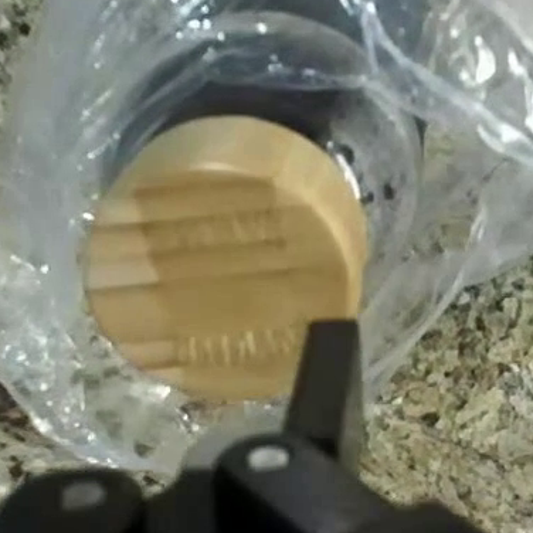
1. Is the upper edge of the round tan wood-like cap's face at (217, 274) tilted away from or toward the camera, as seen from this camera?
Toward the camera
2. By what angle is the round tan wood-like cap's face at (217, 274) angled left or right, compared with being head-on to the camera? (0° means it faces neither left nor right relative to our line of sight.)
Left by 11°
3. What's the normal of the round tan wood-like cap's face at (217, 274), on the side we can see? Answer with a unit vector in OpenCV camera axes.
[-0.13, 0.43, -0.89]
